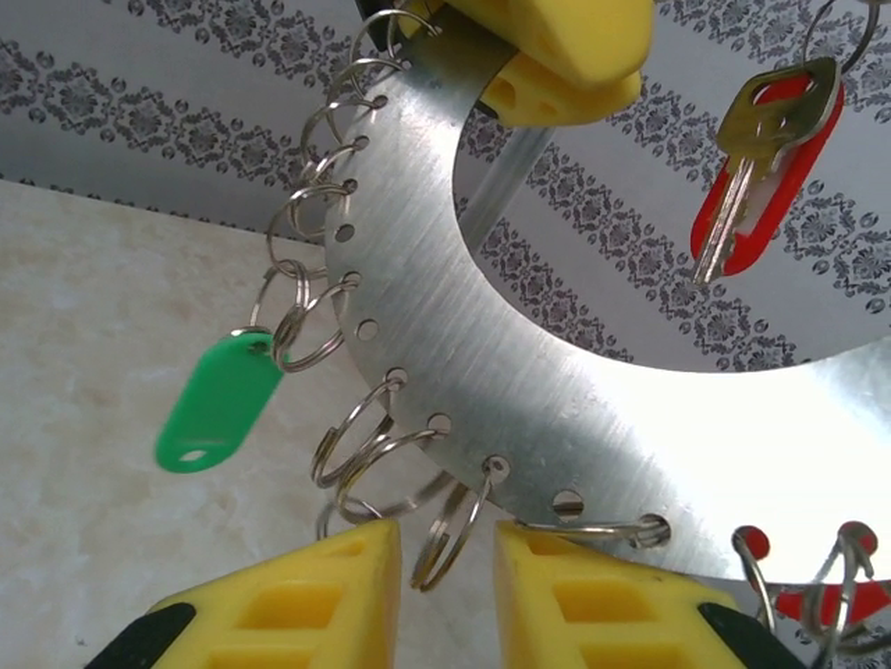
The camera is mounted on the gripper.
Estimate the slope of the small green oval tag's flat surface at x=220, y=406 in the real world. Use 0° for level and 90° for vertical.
83 degrees
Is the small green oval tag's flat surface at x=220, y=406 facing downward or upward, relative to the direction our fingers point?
down
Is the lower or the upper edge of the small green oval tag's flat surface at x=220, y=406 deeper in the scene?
lower
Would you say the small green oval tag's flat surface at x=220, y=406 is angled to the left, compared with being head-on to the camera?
no
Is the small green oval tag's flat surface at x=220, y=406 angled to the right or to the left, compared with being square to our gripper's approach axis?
right
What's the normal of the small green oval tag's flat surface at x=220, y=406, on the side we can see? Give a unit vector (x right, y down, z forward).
(0.41, 0.57, -0.71)
